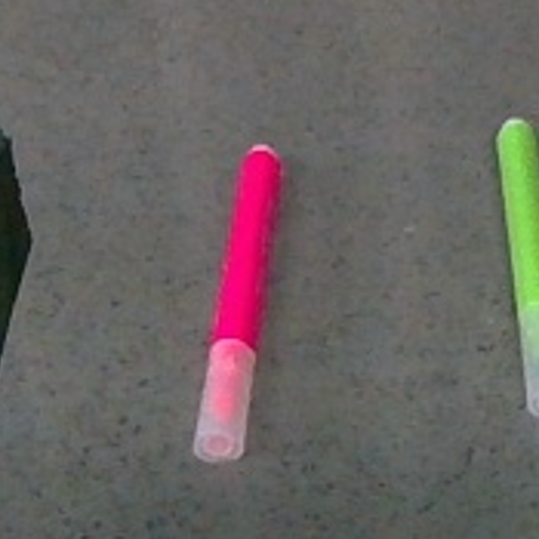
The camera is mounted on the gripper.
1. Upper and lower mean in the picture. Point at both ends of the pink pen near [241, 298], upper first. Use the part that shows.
[265, 146] and [215, 461]
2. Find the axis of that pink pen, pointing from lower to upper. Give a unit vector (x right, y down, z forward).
[0.09, -0.74, 0.67]
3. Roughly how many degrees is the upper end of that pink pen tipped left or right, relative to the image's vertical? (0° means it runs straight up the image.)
9° right
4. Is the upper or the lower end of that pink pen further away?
Upper
